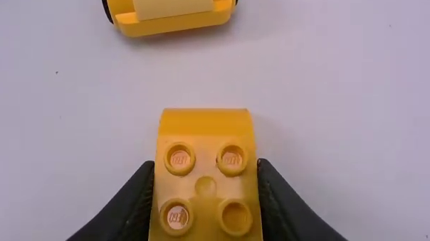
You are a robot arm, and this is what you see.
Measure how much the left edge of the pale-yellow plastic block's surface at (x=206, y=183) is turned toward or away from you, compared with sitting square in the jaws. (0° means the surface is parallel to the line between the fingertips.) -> 0 degrees
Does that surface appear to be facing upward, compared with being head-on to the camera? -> yes
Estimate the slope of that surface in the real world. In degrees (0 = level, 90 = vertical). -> 0 degrees
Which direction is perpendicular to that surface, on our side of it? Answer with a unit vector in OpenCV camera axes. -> (0.02, -0.34, -0.94)
